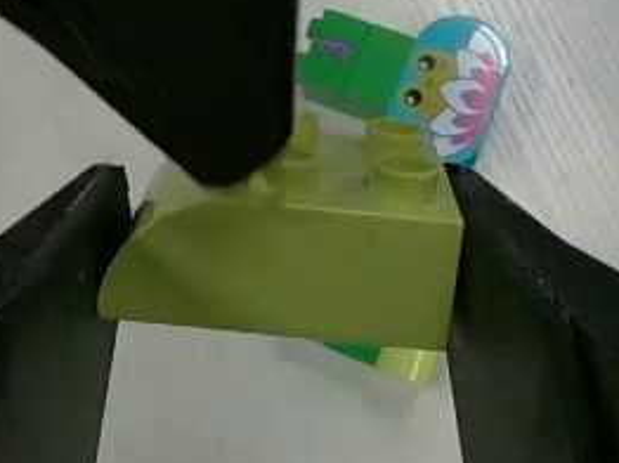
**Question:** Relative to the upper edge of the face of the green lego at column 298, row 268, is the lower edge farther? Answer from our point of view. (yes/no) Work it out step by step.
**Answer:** Normal (right, down, forward): x=-0.01, y=0.43, z=-0.90
Result: Yes.

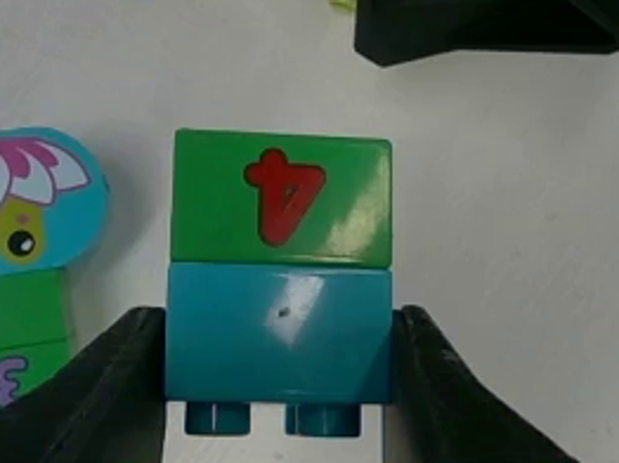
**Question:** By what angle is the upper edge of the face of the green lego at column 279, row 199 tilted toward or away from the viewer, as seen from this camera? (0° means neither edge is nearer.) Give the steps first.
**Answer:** Normal (right, down, forward): x=0.13, y=-0.22, z=-0.97
Result: 15° away.

